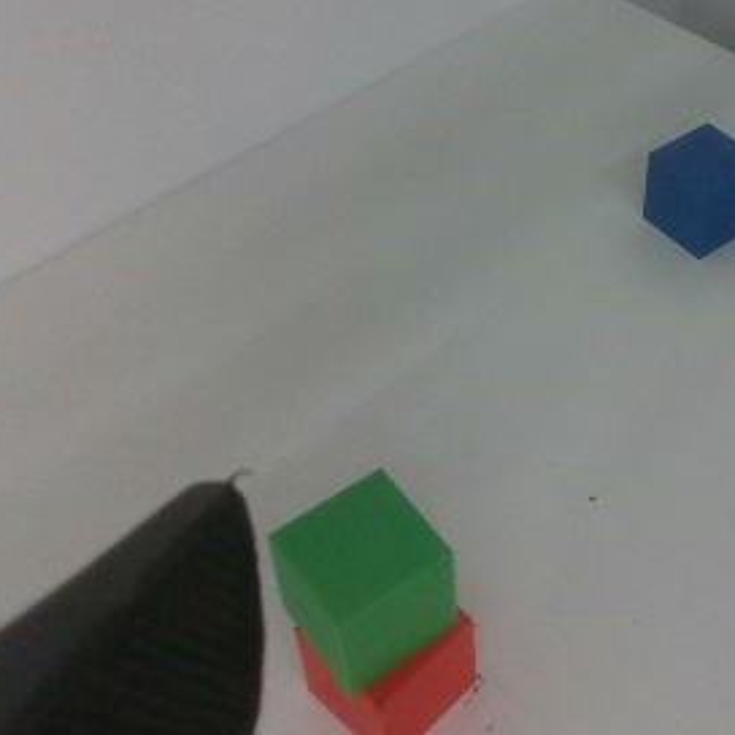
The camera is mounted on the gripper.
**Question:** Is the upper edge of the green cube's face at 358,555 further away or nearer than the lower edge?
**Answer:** Further away.

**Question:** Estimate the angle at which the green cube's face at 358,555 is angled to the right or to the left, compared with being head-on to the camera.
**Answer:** To the left by 7°.

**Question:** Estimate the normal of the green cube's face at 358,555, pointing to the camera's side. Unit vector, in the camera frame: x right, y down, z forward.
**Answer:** [-0.08, -0.65, -0.75]

